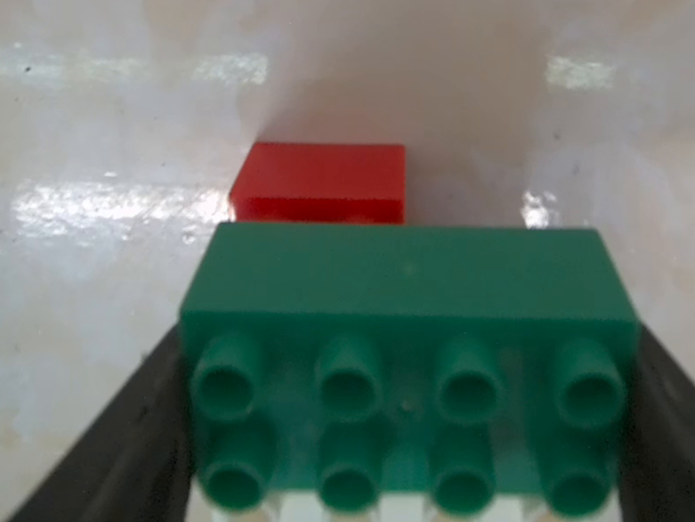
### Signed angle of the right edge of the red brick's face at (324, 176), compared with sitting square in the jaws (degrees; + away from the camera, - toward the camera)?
1

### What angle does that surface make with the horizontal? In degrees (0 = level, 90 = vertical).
89 degrees

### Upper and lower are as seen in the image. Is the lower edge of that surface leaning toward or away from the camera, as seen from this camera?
toward

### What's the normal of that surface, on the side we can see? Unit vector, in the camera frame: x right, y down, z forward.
x=-0.01, y=-0.82, z=-0.57

